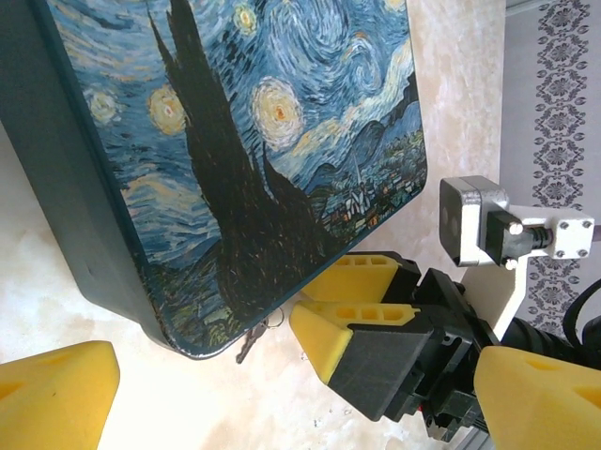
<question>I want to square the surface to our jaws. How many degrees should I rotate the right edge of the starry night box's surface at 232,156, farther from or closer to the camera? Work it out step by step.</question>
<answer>Normal (right, down, forward): x=0.75, y=0.04, z=-0.66
Line between the fingertips: x=1.00, y=0.01, z=0.01
Result: Turn it closer to the camera by 48°.</answer>
